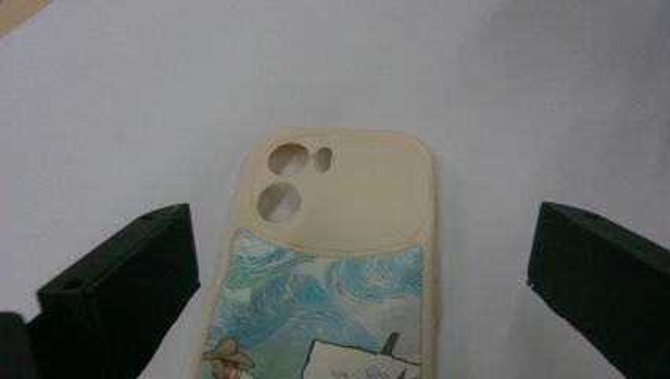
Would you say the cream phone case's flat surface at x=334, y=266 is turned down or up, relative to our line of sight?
up
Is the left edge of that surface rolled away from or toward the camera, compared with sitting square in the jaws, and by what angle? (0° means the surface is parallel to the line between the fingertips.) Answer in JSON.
{"direction": "away", "degrees": 4}
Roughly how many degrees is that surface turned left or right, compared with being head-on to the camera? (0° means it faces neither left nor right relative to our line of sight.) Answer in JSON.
{"direction": "left", "degrees": 4}
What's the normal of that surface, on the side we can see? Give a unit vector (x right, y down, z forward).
(-0.07, -0.48, -0.87)
